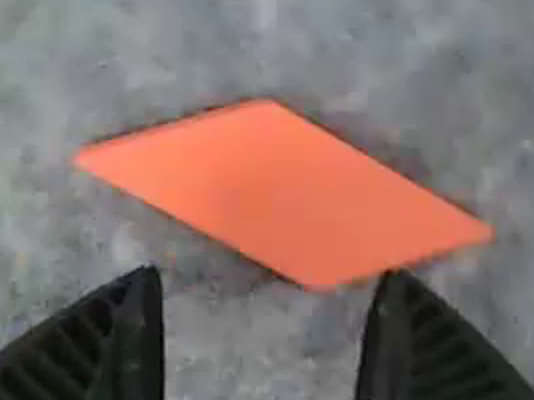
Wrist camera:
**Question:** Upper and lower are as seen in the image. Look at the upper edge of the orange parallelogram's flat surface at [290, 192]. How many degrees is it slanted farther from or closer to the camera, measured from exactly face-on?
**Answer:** 13° closer to the camera

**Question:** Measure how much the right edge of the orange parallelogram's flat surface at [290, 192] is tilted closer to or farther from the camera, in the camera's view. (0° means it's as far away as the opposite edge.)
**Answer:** 16° farther from the camera

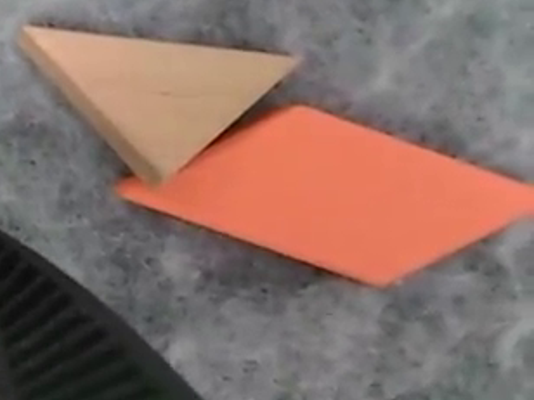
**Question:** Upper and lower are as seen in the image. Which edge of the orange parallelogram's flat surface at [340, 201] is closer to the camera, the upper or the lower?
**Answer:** the upper edge

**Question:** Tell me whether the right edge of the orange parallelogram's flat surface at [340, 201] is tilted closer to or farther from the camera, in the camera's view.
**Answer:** farther from the camera

